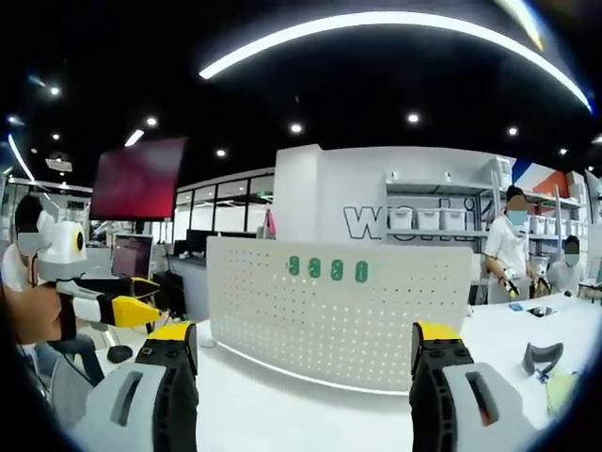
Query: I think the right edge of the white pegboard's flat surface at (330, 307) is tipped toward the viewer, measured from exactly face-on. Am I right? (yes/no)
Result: Yes
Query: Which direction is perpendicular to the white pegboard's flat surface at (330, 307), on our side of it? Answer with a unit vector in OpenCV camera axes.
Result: x=-0.42, y=-0.07, z=-0.90
